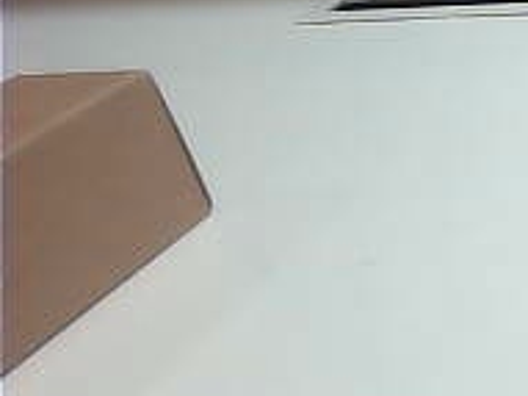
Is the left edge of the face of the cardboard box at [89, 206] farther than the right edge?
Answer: No.
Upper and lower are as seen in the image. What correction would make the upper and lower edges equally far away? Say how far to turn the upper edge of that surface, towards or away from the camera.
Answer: 0 deg.
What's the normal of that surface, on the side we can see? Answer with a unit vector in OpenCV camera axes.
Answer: [0.76, 0.00, -0.65]
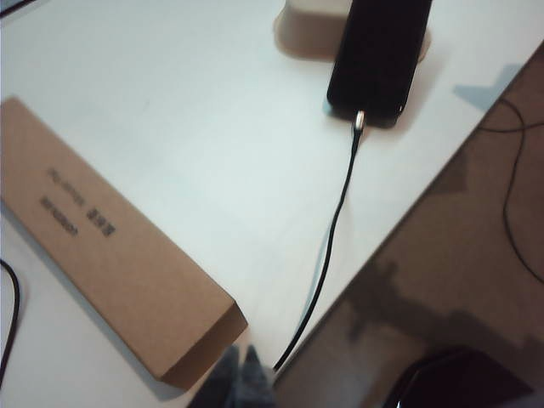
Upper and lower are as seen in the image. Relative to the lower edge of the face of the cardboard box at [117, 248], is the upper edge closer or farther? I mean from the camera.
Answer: Farther.
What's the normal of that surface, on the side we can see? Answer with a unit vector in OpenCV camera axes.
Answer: [-0.04, -0.49, -0.87]
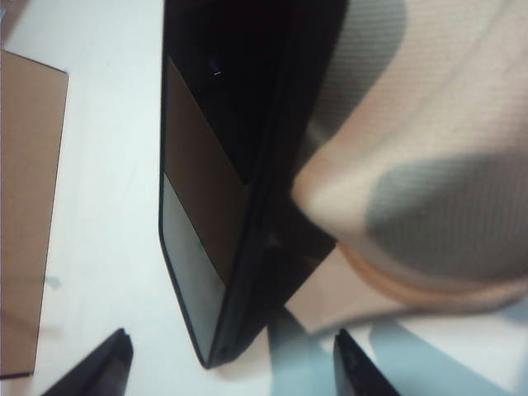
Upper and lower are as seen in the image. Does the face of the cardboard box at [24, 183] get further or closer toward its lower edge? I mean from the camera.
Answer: Closer.
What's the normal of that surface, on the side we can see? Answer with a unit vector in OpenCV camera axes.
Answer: [0.72, -0.22, -0.66]
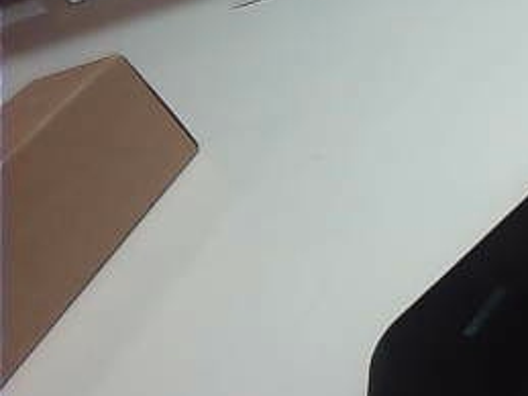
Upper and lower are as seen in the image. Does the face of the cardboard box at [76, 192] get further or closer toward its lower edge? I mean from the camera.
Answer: Closer.
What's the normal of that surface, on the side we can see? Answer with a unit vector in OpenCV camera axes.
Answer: [0.73, -0.18, -0.66]
